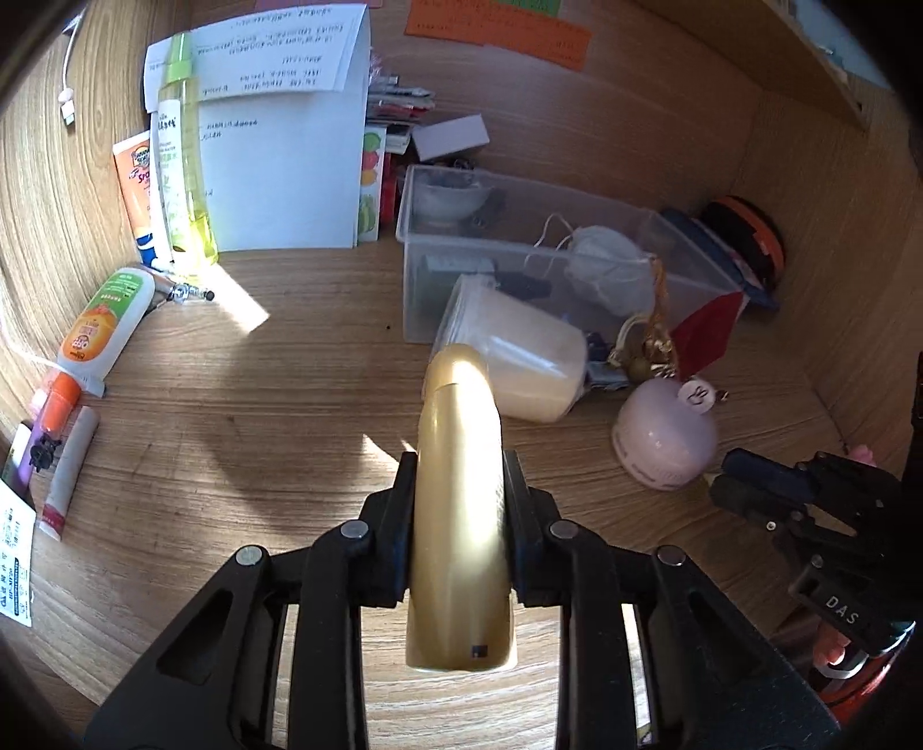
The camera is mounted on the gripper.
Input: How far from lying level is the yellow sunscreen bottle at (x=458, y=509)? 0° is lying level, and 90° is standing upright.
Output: 3°
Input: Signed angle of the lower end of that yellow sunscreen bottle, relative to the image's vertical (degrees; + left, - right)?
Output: 0
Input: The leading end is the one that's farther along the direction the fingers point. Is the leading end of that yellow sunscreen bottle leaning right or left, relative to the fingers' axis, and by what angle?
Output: 0°
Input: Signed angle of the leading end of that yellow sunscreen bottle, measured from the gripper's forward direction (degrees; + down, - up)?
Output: -34
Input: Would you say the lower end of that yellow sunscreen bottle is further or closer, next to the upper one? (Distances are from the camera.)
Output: closer
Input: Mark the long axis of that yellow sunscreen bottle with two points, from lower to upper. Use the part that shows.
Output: (x=459, y=671) and (x=457, y=344)
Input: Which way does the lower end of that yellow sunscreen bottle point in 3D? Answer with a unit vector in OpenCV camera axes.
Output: x=0.01, y=0.76, z=-0.65
